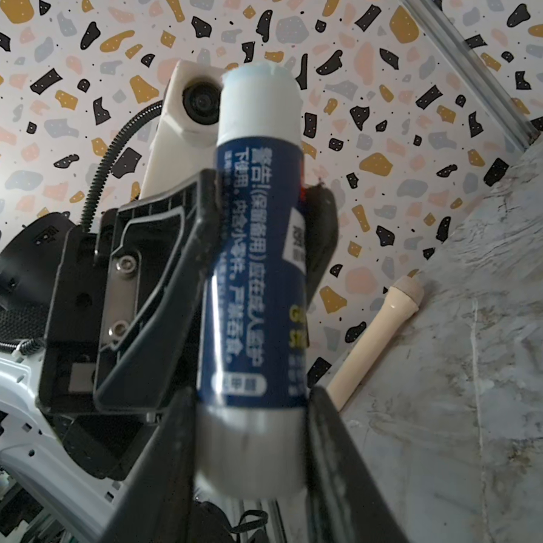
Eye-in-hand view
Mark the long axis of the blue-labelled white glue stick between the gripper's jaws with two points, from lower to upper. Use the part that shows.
(253, 499) and (263, 61)
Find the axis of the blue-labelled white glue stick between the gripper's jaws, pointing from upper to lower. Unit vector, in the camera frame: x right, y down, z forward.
[-0.02, 0.99, -0.10]
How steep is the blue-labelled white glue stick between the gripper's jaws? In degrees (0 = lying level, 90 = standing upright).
40 degrees
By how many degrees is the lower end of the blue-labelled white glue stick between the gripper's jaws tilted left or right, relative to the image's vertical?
1 degree left
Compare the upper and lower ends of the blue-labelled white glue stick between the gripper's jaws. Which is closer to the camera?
lower
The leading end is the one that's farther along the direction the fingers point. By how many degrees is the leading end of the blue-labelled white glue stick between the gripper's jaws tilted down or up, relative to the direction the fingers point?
45 degrees up
